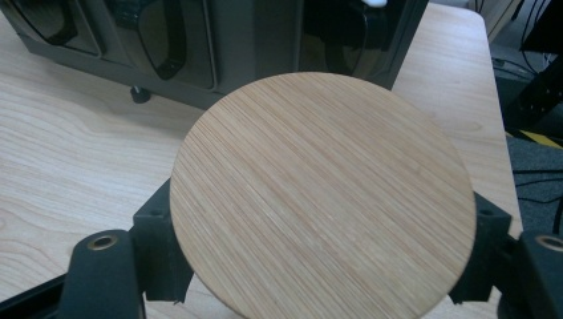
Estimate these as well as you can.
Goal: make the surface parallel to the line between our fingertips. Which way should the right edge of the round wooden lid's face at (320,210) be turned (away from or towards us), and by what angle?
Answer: turn it 2° away from us
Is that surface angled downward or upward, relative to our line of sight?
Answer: up
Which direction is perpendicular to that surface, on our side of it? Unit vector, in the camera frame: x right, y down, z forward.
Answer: [-0.02, -0.49, -0.87]
